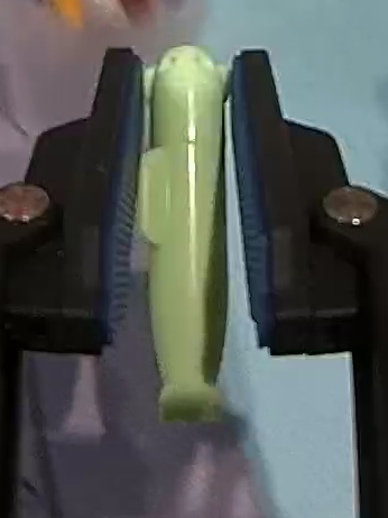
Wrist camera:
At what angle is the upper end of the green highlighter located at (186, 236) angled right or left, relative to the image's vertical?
2° left
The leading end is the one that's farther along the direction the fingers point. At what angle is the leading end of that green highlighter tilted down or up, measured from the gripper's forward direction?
38° up
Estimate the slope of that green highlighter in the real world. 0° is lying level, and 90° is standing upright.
14°
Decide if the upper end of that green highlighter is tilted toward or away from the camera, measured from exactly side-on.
Away from the camera
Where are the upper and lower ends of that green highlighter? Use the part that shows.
(180, 46) and (194, 422)
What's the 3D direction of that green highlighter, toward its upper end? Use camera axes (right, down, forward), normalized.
(-0.04, -0.99, 0.12)
